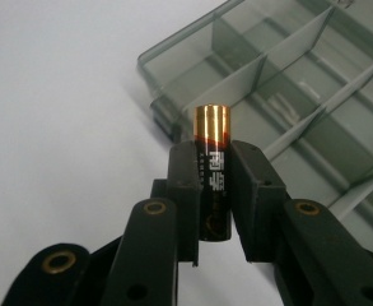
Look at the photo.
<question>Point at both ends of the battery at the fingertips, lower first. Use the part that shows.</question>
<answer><215, 240> and <212, 105></answer>
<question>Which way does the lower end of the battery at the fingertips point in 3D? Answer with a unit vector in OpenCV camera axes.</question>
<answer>[0.02, 1.00, -0.07]</answer>
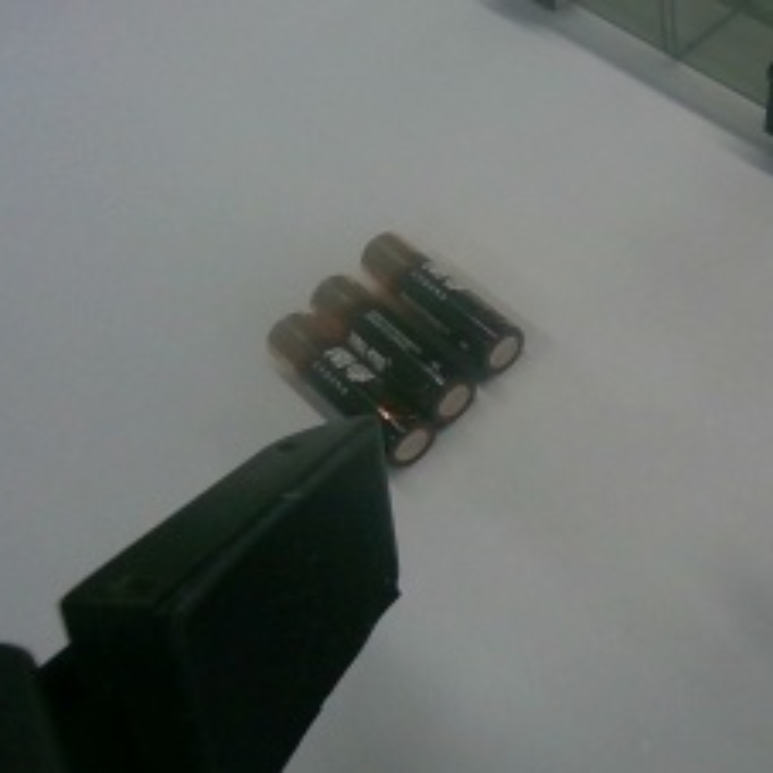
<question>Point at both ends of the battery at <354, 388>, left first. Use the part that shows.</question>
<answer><276, 325> and <427, 447></answer>
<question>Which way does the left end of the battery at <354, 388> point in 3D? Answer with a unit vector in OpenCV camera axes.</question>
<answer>[-0.63, -0.53, 0.56]</answer>
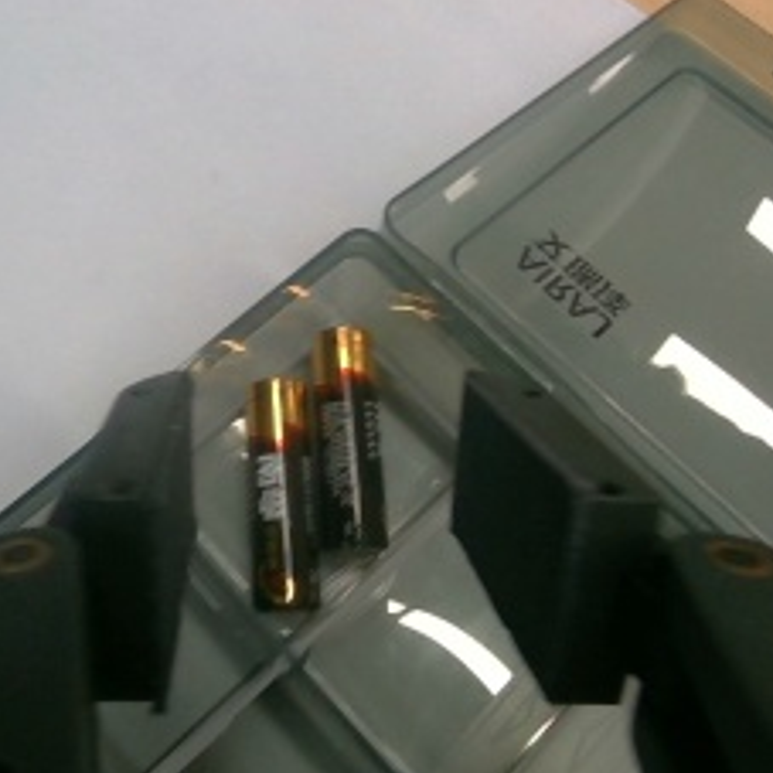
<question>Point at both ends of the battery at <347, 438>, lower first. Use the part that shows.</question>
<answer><356, 551> and <339, 327></answer>
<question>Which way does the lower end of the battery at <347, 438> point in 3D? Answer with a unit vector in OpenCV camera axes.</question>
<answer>[0.09, 0.96, -0.27]</answer>
